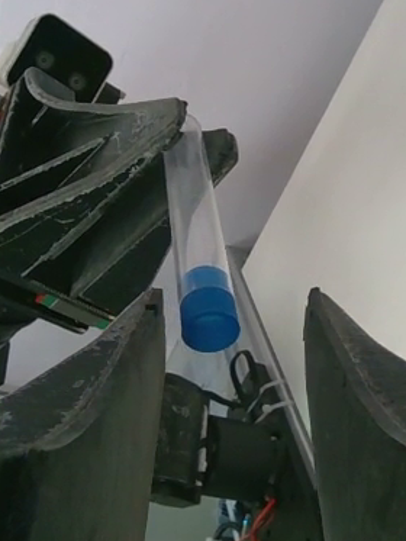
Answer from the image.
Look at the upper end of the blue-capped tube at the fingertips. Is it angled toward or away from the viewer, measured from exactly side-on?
away
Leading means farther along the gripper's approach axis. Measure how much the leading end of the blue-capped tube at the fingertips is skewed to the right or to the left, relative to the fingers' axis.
9° left
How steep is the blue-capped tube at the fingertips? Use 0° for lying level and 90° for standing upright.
3°
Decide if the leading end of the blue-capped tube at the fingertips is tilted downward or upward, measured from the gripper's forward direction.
down
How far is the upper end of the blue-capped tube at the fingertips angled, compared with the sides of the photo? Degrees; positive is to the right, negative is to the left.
-8
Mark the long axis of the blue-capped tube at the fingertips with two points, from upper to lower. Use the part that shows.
(x=180, y=117) and (x=214, y=351)
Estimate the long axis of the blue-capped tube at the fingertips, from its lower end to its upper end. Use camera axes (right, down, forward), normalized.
(-0.10, -0.70, 0.71)
